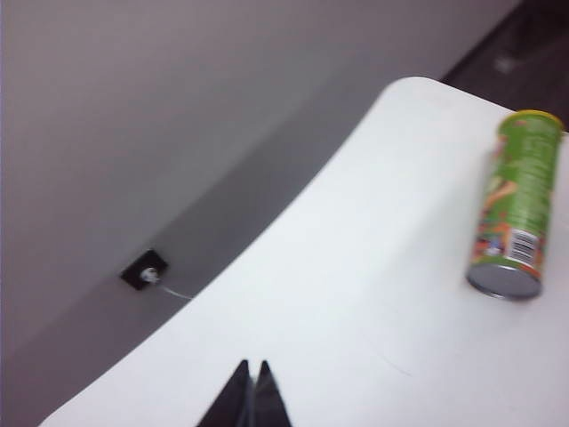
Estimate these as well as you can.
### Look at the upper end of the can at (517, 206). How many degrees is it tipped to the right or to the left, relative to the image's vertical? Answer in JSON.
{"direction": "right", "degrees": 9}

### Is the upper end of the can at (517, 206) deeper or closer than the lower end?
Deeper

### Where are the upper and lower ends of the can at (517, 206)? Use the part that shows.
(532, 110) and (503, 298)

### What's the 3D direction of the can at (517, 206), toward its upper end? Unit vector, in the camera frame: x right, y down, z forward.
x=0.37, y=-0.83, z=0.42

